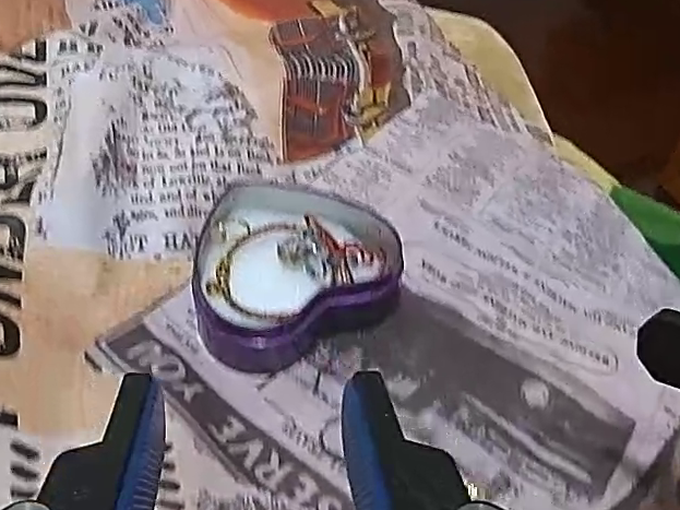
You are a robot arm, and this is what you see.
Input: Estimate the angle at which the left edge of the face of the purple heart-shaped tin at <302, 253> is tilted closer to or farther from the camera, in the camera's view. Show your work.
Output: Normal (right, down, forward): x=0.01, y=-0.59, z=-0.81
Result: farther by 3 degrees
